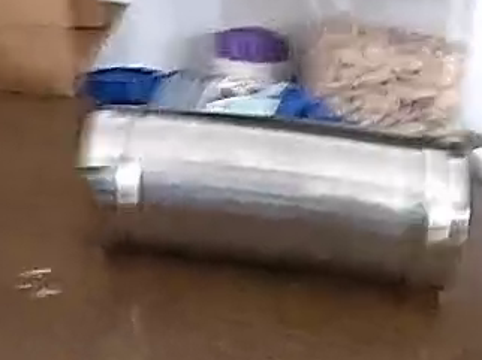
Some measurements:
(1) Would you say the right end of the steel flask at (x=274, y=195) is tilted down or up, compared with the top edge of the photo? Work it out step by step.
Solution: Ends: right (x=468, y=230); left (x=78, y=171)
Result: down
